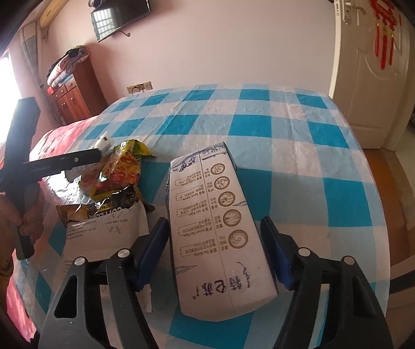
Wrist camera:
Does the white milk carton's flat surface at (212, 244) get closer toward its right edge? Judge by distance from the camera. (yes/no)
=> yes
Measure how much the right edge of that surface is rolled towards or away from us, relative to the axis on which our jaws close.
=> 15 deg towards
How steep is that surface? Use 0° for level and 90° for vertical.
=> 8 deg
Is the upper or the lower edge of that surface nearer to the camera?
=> lower
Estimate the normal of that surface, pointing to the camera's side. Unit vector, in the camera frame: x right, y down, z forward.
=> x=-0.30, y=-0.62, z=-0.73
